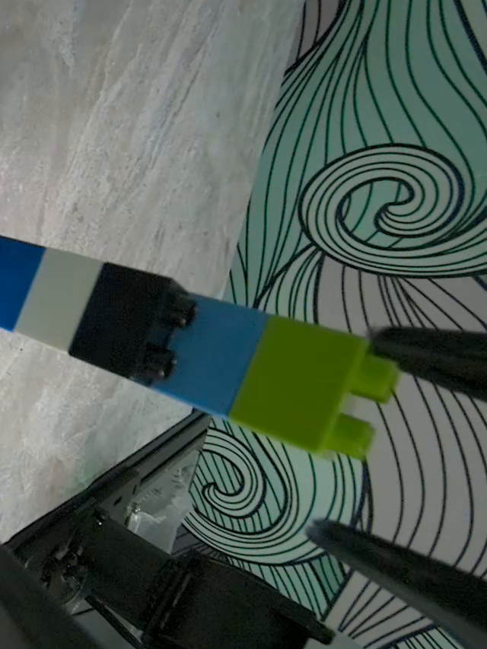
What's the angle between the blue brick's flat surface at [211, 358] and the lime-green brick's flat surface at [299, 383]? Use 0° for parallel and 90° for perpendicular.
9°

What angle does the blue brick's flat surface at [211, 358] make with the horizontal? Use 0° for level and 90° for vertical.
77°

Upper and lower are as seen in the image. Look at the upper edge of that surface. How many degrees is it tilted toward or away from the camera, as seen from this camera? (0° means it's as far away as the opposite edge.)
Away by 8°

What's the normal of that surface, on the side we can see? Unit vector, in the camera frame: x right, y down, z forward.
(0.09, -0.18, -0.98)

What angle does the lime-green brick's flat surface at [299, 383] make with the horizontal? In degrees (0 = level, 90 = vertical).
85°

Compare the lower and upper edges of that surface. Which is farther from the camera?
Upper

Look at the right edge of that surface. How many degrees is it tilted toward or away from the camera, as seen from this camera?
Toward by 1°

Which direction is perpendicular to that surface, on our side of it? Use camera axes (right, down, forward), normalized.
(-0.06, -0.22, -0.97)

